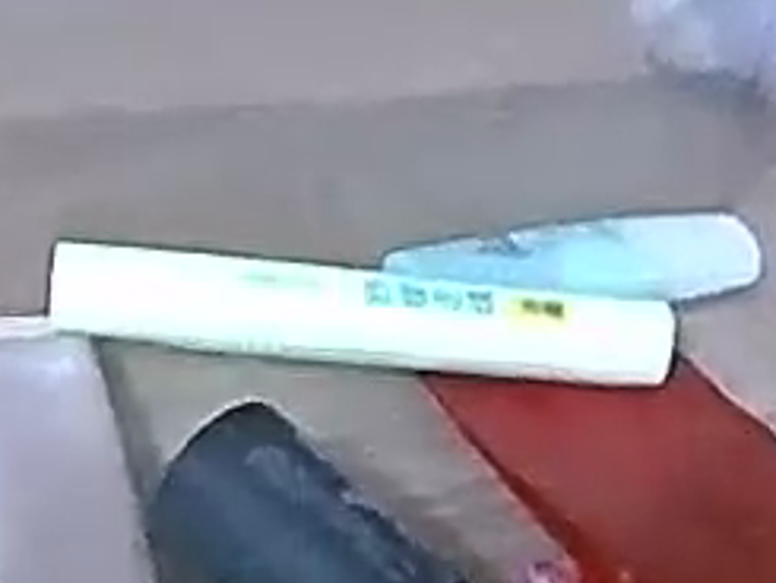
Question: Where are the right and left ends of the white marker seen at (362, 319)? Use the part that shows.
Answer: (674, 352) and (49, 284)

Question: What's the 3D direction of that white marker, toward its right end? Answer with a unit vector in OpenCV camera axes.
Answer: [0.99, 0.11, 0.10]

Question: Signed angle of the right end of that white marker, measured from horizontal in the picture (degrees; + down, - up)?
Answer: 6

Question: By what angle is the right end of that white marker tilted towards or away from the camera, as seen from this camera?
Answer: 5° away.

